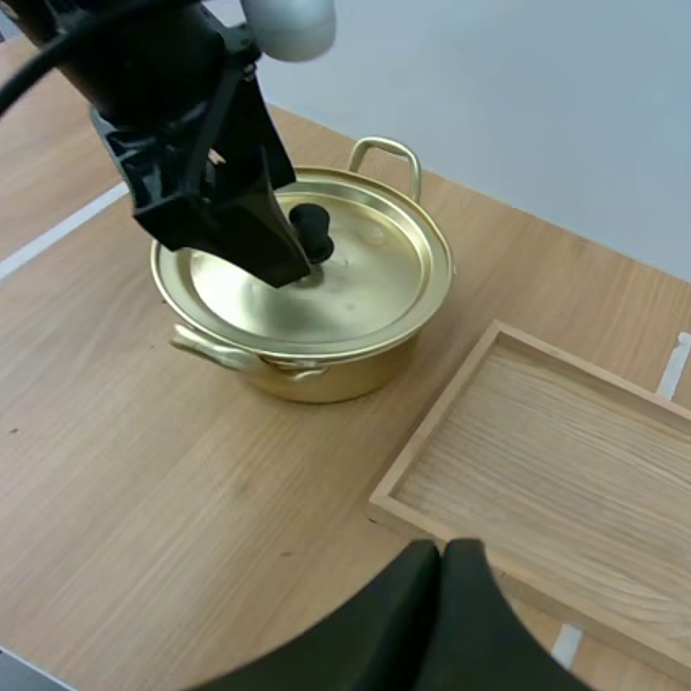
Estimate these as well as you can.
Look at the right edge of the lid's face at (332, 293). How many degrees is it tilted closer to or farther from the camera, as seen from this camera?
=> Closer by 5°.
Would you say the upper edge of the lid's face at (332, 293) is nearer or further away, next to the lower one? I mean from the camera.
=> Further away.
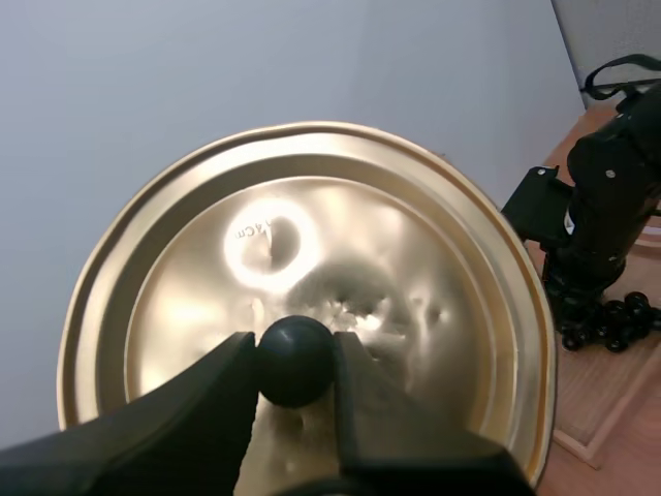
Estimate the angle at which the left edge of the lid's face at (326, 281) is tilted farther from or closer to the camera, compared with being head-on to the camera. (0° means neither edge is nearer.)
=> Farther by 6°.
